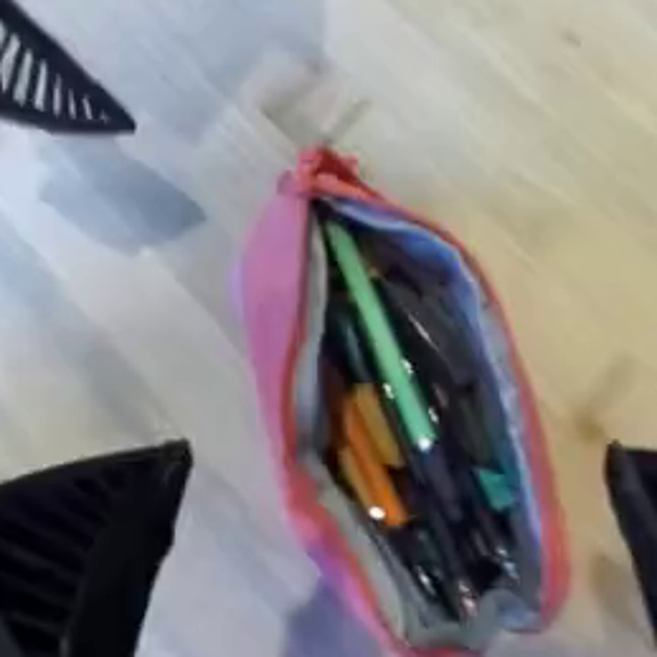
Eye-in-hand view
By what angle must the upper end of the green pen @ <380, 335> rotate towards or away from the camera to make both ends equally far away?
Turn it towards the camera by 11 deg
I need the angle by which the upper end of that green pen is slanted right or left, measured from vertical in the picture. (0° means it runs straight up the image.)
Left by 23 deg
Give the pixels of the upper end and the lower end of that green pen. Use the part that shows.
<331, 218> and <428, 449>
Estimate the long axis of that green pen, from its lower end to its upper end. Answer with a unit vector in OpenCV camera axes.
x=-0.37, y=-0.90, z=0.21
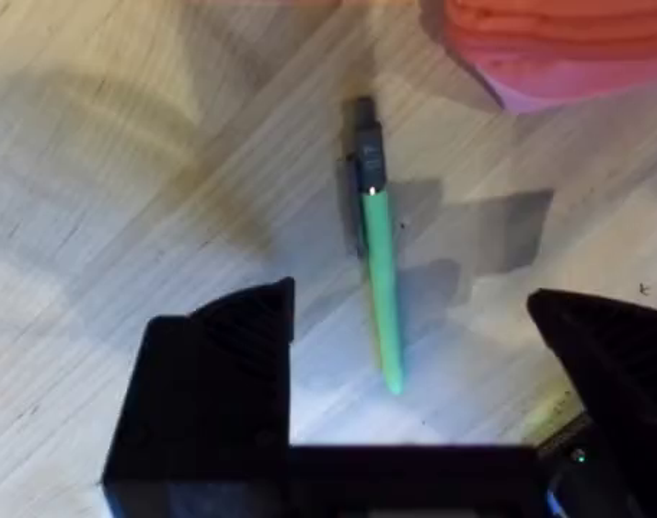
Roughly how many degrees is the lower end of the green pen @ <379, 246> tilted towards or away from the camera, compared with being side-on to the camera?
Away by 38 deg
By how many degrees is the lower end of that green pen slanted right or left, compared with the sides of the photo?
Right by 6 deg
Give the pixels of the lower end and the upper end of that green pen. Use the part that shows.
<395, 393> and <362, 98>
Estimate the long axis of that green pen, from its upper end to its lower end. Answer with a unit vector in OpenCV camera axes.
x=0.15, y=0.80, z=0.58
